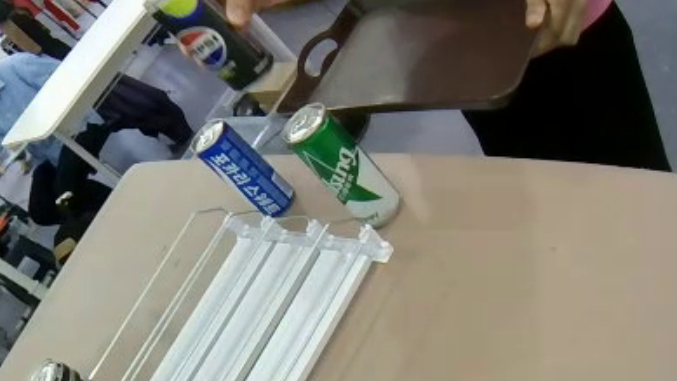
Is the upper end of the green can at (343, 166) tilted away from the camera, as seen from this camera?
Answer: No
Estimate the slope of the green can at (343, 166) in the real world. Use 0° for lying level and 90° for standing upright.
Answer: 84 deg
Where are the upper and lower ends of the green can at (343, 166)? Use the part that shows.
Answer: (293, 115) and (390, 218)
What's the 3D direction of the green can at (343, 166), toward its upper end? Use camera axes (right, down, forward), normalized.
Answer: [-0.61, -0.63, -0.47]
